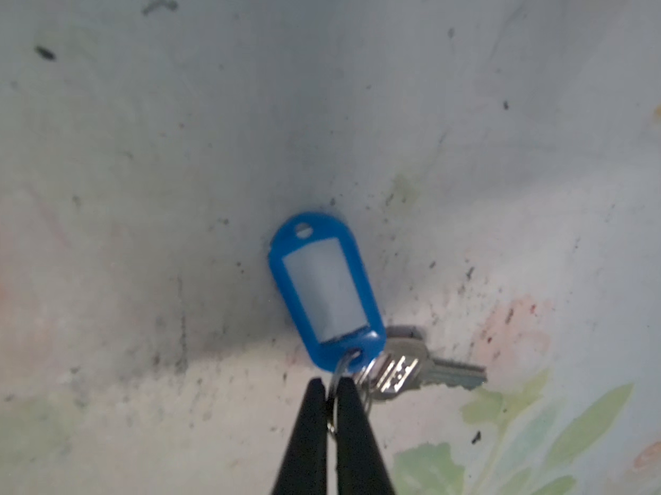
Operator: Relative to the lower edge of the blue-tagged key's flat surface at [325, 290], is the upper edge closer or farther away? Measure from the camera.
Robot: closer
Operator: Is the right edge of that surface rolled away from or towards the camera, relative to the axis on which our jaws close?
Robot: away from the camera
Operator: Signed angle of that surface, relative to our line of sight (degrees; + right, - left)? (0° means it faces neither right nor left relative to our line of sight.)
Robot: 17
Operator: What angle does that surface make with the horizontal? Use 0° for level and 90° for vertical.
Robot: 5 degrees
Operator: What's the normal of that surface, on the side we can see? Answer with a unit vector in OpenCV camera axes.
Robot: [0.27, 0.44, -0.86]
